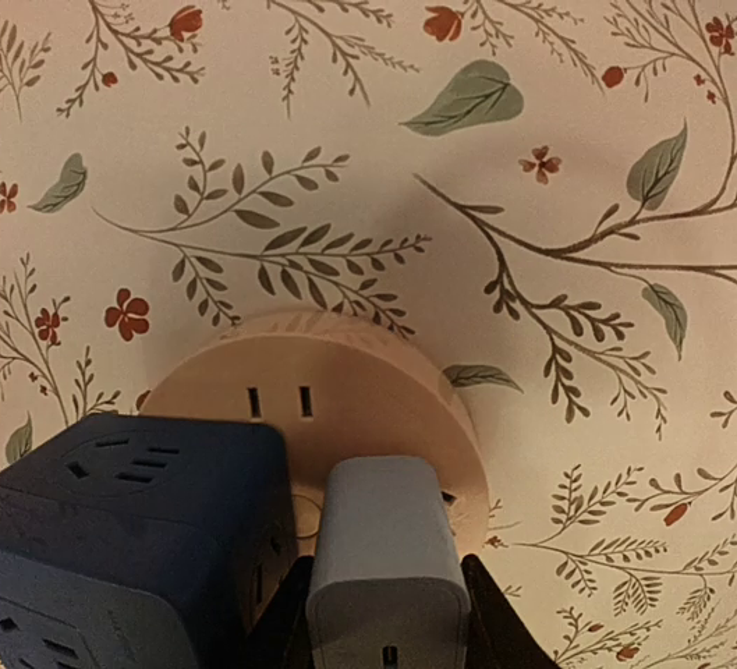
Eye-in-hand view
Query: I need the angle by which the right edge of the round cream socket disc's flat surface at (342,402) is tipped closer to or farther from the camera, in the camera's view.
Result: Closer by 5 degrees
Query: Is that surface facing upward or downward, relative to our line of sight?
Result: Down
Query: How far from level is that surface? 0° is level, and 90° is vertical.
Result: 2 degrees
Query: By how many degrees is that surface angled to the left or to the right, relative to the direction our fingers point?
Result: 0 degrees
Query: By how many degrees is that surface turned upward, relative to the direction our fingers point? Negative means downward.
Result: 14
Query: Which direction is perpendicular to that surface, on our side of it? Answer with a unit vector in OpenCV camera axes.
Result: x=-0.04, y=0.19, z=-0.98
